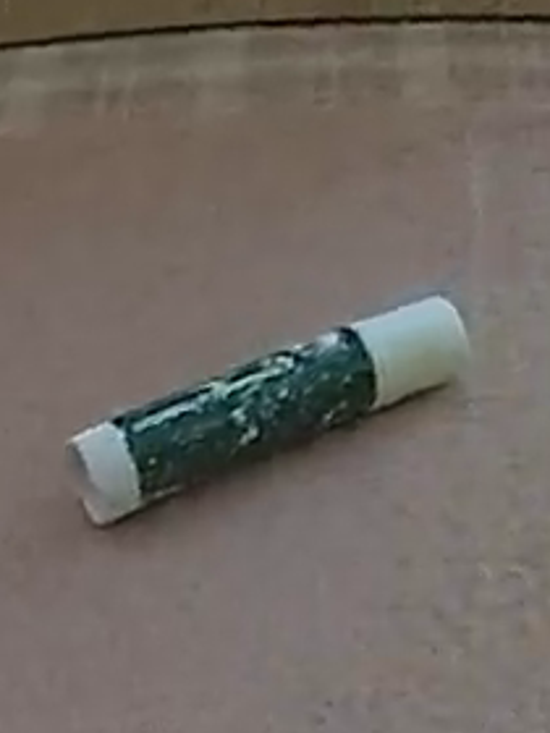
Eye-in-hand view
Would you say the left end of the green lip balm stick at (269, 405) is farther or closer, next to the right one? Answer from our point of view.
Closer
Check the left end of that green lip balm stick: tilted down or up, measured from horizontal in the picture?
Down
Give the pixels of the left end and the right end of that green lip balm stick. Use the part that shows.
(77, 487) and (465, 331)
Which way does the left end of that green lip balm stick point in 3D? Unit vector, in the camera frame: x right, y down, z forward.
x=-0.88, y=0.31, z=-0.37
